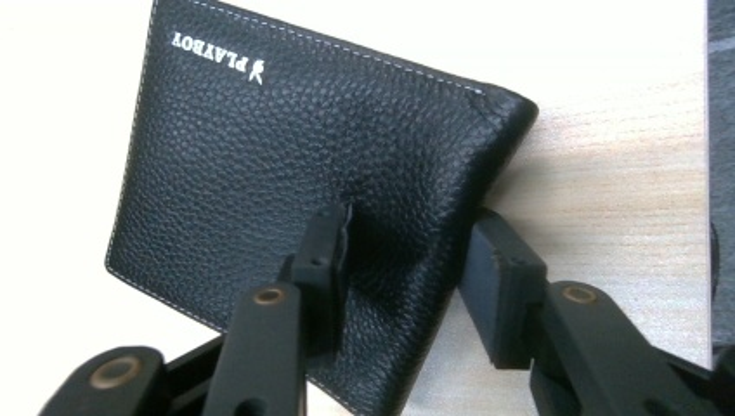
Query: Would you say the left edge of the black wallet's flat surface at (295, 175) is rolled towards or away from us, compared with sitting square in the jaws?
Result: away
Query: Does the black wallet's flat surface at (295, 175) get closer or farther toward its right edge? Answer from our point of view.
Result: closer
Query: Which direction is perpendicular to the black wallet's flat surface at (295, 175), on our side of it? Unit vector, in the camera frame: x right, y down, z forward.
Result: (-0.28, 0.13, -0.95)
